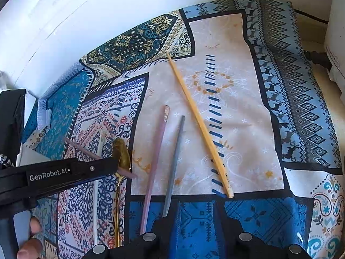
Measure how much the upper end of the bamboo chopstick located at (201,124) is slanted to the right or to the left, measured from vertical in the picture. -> Left by 24 deg
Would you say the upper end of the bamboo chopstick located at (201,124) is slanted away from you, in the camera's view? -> Yes
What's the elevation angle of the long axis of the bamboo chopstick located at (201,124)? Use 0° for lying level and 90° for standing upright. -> 2 deg
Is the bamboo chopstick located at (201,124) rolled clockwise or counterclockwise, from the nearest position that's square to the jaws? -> CCW
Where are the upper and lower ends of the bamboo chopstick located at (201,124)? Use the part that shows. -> (167,53) and (232,197)
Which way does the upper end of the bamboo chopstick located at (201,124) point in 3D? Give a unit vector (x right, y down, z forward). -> [-0.27, -0.79, 0.55]
